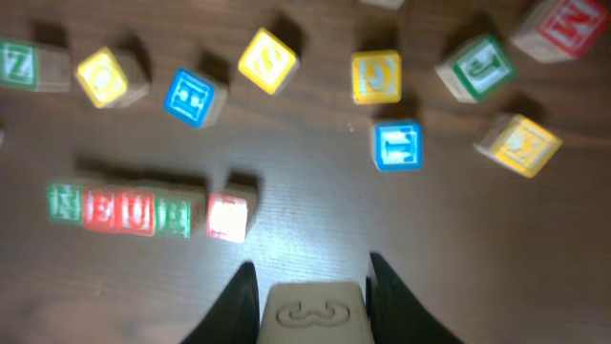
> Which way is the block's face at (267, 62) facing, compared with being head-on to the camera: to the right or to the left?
left
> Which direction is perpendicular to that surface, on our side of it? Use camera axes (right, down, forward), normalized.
(-0.09, 0.25, -0.96)
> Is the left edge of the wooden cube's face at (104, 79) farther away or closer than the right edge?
farther away
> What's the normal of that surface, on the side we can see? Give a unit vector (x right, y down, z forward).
(-0.09, 0.25, -0.96)
